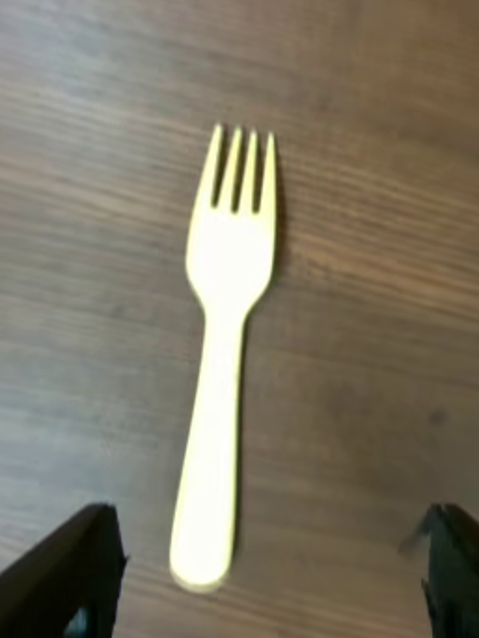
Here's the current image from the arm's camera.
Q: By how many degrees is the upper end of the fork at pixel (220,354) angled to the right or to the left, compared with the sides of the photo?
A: 5 degrees right
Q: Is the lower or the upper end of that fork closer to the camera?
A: upper
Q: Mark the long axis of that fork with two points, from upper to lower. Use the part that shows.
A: (239,128) and (199,590)
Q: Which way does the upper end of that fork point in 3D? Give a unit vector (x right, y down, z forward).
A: (0.09, -0.94, -0.33)
